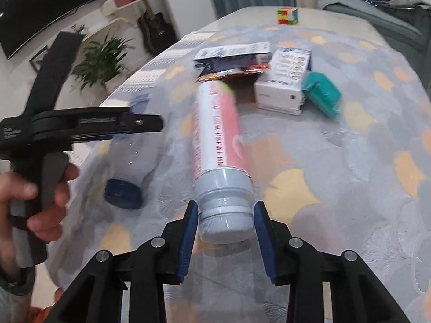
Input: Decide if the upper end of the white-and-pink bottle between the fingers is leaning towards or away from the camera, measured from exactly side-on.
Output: away
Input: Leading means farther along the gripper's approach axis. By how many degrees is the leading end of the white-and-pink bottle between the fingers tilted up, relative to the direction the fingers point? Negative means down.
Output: 42
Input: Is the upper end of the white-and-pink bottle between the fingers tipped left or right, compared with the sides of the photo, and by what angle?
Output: 5 deg left
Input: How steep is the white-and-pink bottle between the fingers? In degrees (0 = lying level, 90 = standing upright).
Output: 4 deg
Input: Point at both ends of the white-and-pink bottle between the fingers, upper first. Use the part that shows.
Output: 212,80 and 227,243
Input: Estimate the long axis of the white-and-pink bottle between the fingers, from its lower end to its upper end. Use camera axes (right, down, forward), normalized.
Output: x=-0.07, y=-0.83, z=0.55
